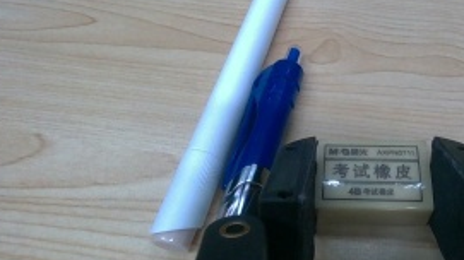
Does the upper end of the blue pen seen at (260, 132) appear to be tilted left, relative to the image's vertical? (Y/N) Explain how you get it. Ends: upper (290, 46); lower (231, 220)
Result: N
